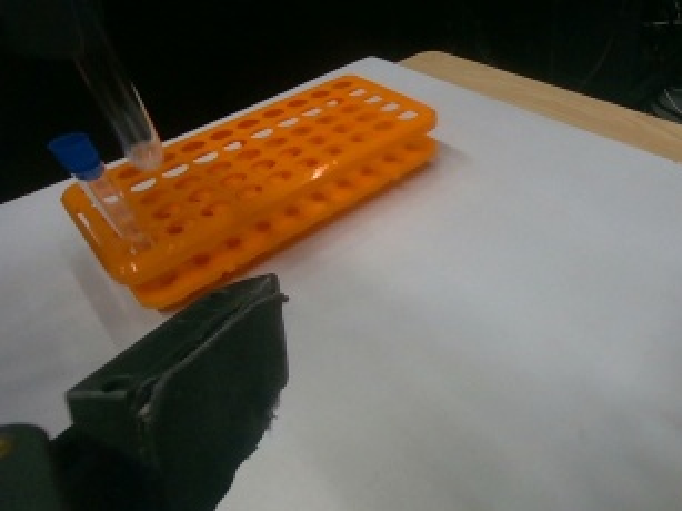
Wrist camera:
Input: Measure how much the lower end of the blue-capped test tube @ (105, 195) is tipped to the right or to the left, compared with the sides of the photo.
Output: right by 34°
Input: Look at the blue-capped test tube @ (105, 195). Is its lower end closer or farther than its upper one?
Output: farther
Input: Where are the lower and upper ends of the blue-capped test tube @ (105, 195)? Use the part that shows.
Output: (141, 250) and (64, 134)
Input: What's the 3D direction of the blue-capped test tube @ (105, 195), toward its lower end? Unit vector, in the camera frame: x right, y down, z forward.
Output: [0.11, 0.64, 0.76]
